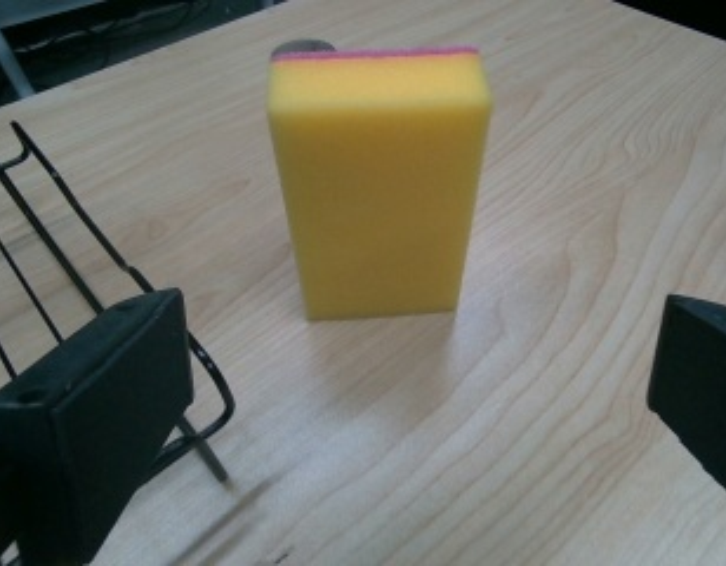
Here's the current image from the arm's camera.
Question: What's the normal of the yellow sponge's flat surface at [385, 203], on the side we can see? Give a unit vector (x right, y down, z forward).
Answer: x=0.05, y=0.77, z=-0.63

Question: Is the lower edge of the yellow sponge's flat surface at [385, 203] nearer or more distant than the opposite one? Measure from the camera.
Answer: More distant.

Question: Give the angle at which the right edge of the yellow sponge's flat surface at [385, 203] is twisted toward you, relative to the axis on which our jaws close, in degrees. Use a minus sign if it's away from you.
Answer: -3

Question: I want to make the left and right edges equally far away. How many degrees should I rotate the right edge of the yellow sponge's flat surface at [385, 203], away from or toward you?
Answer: Turn it 6° toward me.

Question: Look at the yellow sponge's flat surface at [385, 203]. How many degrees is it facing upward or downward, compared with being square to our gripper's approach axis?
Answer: 33° downward.

